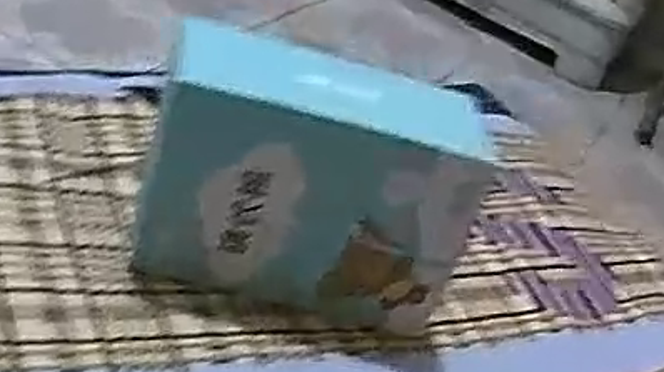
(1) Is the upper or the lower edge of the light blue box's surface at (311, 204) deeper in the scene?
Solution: Lower.
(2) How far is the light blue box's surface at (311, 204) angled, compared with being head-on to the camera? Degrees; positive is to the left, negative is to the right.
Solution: -6
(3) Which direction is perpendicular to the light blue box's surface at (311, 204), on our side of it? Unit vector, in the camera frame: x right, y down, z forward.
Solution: [0.11, 0.48, -0.87]
